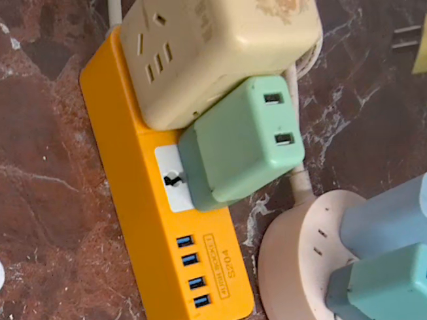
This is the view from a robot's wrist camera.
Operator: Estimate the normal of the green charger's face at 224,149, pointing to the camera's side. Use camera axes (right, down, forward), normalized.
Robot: [-0.65, 0.03, -0.76]
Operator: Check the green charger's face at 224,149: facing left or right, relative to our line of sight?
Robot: Left
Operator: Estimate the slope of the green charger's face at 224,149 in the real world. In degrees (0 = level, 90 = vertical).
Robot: 90°
